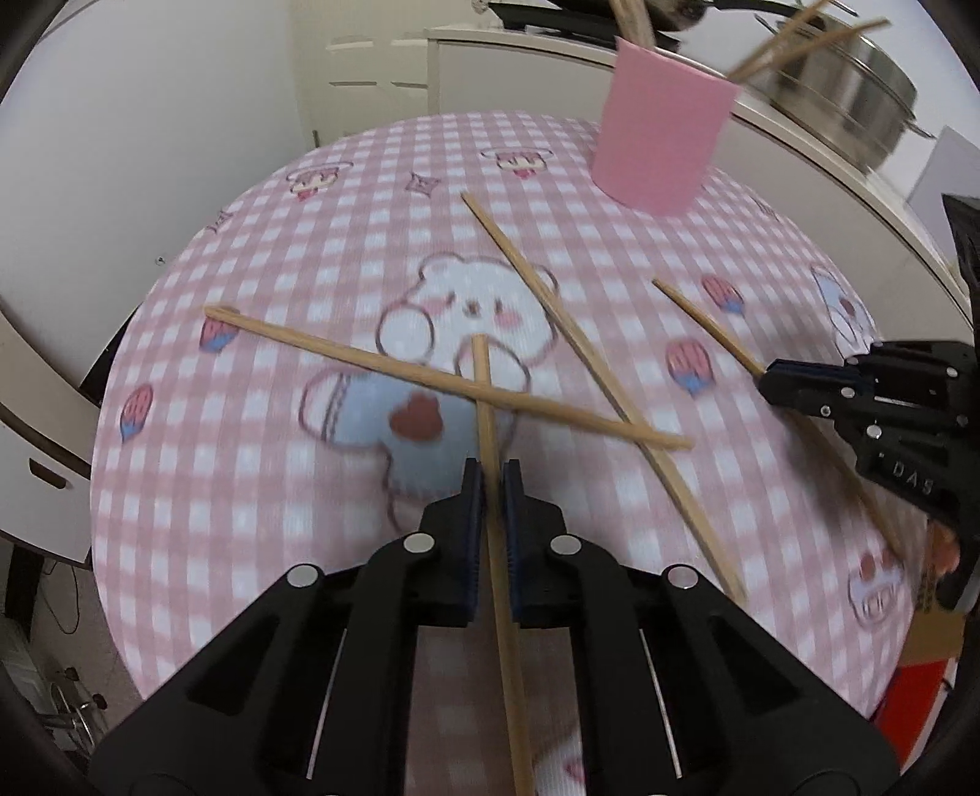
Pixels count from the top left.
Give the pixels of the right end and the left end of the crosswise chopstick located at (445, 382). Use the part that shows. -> (691, 448) and (203, 310)
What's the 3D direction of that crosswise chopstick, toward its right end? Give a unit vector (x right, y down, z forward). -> [0.96, 0.27, -0.10]
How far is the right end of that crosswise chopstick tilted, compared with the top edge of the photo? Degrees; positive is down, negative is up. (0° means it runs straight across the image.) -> 16
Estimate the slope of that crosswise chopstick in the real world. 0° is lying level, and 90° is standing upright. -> 0°
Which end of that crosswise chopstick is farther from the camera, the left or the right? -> Left
